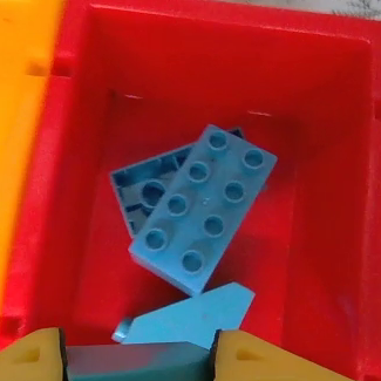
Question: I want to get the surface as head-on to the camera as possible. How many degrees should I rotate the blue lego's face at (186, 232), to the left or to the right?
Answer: Turn it left by 6 degrees.

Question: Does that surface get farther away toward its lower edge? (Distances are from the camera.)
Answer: Nope.

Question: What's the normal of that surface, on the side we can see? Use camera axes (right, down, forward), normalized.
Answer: [0.11, -0.25, -0.96]

